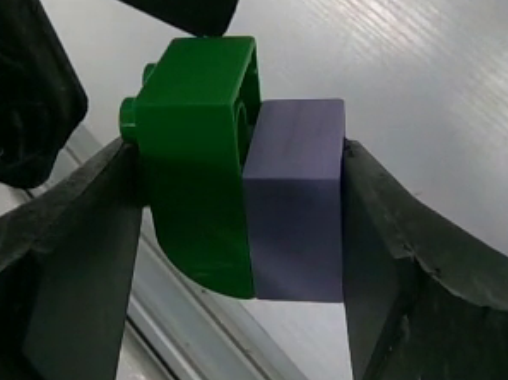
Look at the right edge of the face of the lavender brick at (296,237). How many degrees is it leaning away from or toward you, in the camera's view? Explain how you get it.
Normal (right, down, forward): [-0.18, 0.55, -0.81]
Result: toward me by 9°
